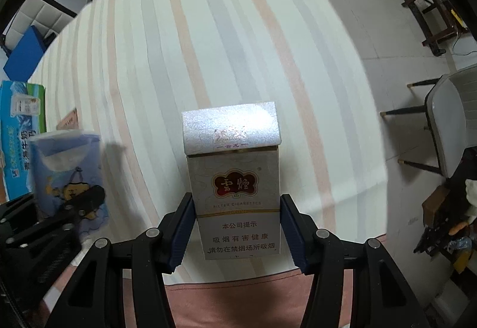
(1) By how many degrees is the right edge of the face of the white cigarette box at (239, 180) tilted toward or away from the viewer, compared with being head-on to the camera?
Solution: 0 degrees
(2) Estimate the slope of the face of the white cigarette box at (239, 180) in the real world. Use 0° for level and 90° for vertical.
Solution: 5 degrees
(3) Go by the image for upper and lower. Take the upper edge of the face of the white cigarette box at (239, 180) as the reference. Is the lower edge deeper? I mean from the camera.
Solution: Yes
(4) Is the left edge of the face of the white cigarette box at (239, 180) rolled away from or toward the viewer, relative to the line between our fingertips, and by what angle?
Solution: 1 degree away from the viewer
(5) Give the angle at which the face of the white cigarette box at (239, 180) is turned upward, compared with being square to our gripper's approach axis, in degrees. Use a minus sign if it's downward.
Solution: 7
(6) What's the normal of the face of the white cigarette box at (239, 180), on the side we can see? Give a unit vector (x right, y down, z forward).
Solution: (0.00, 0.21, -0.98)
